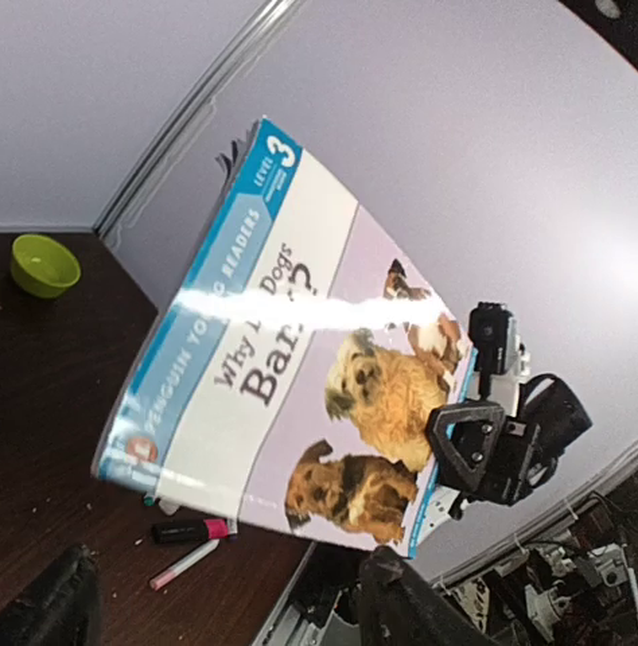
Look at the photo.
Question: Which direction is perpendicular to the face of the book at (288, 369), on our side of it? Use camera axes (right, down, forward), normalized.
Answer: [0.72, 0.05, -0.70]

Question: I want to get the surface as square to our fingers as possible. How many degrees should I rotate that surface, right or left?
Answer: turn it left by 36°

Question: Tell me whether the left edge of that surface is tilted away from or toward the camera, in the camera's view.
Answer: toward the camera

